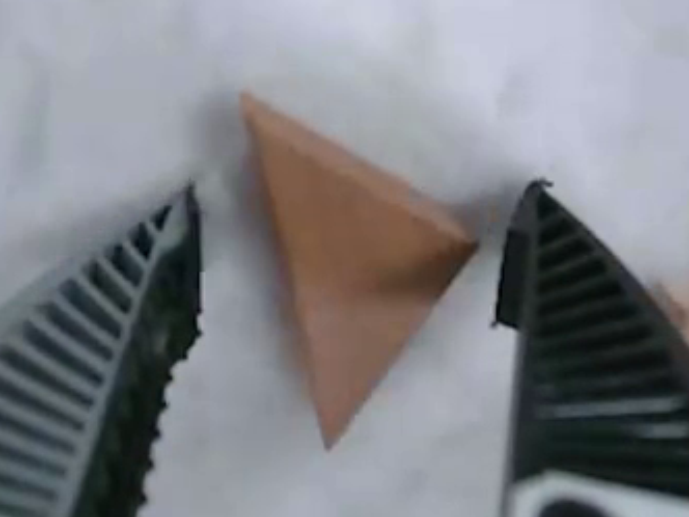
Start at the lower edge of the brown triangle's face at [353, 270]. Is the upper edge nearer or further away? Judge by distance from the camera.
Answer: Nearer.
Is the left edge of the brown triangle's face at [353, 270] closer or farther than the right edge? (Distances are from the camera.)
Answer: Closer.
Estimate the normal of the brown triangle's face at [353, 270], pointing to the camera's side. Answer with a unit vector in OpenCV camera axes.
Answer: [0.12, 0.43, -0.89]
